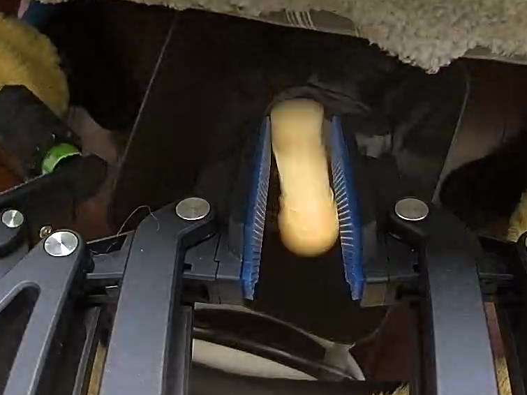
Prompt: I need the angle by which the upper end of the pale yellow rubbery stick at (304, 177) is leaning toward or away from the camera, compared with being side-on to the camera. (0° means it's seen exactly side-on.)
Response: away by 32 degrees

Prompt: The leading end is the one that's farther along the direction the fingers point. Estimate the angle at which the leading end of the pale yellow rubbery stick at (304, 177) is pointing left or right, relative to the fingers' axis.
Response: left by 8 degrees

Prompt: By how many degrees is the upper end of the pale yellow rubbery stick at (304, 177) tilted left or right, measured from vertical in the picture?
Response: left by 10 degrees

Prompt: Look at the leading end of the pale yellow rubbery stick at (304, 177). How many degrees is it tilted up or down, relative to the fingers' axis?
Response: up by 23 degrees

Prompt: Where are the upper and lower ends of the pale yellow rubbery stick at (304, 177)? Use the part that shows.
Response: (291, 98) and (317, 256)

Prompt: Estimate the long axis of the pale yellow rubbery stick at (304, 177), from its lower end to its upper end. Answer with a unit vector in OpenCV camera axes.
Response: [-0.08, -0.87, 0.49]

